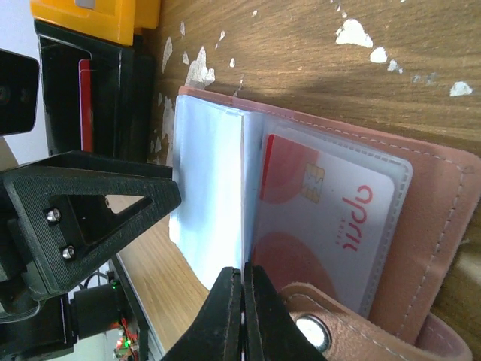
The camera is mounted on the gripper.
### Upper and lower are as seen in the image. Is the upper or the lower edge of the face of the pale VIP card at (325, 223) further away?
the lower edge

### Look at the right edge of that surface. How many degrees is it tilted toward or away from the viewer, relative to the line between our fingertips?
toward the viewer by 56 degrees

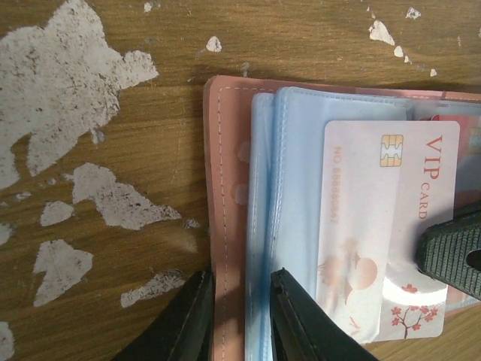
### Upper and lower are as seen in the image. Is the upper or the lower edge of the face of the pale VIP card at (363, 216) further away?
the lower edge

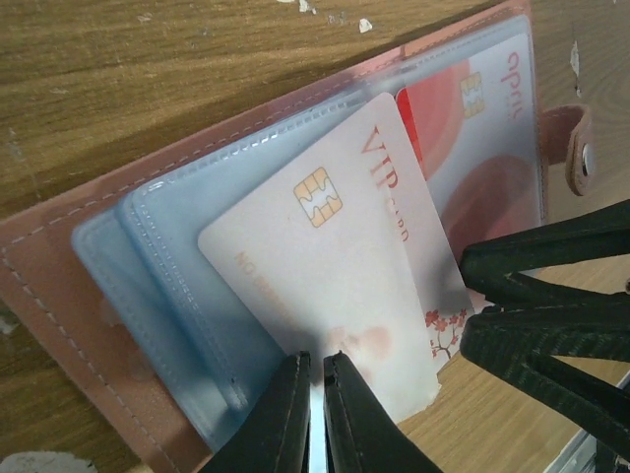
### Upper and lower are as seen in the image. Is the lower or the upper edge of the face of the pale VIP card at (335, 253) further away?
the lower edge

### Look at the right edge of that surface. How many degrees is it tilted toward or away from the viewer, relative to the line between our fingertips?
away from the viewer by 32 degrees

